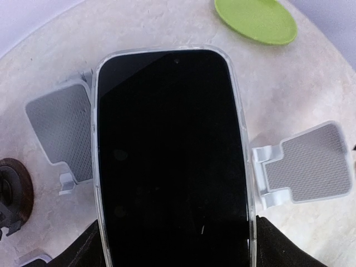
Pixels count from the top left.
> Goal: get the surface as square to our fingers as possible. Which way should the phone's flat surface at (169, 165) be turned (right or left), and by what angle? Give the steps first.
Normal (right, down, forward): x=0.05, y=-0.17, z=-0.98
Fingers: x=0.00, y=-0.44, z=0.90
Result: turn it 5 deg left
